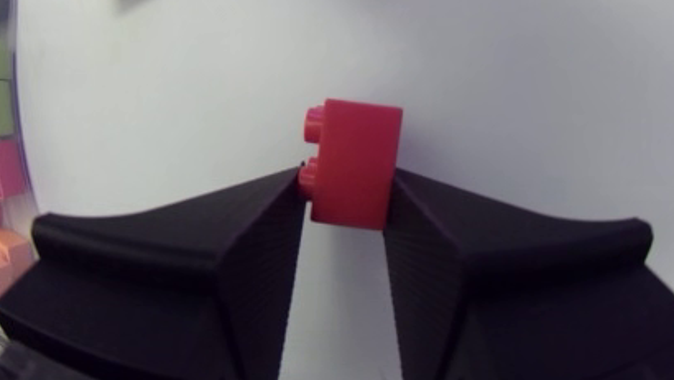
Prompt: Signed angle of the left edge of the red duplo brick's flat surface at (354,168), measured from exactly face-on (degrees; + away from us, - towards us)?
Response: -2

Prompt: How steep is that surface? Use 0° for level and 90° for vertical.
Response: 7 degrees

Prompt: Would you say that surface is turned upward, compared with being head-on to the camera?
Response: no

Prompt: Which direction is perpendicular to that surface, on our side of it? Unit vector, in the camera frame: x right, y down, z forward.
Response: [-0.01, 0.28, -0.96]

